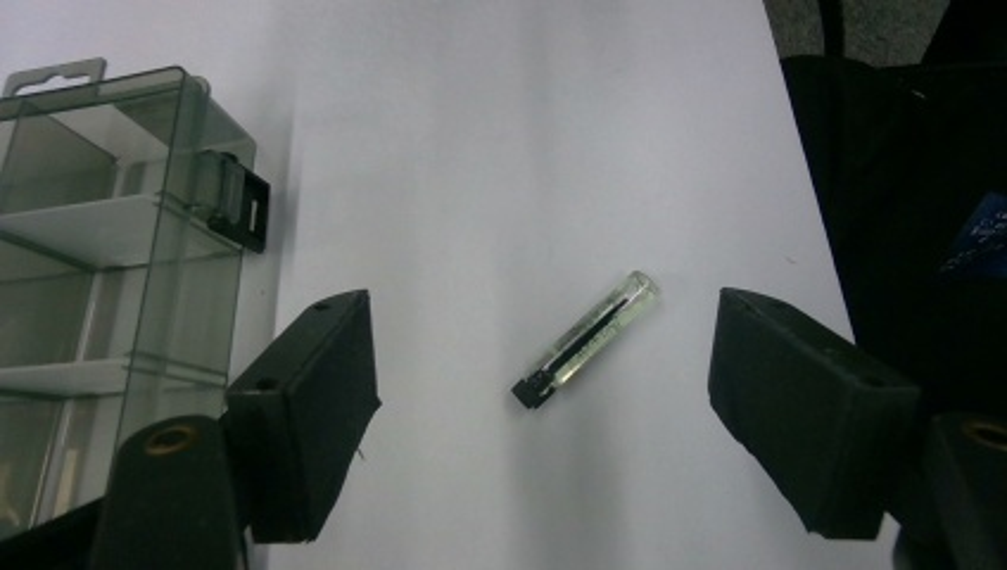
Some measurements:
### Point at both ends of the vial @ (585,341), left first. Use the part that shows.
(522,403) and (649,279)

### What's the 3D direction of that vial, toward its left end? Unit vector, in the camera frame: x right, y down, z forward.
(-0.73, 0.67, -0.15)

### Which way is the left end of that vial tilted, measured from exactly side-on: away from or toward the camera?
Toward the camera.

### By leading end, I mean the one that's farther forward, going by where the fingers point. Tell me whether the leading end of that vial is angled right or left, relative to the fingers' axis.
Right.

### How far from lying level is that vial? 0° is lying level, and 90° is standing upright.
2°.

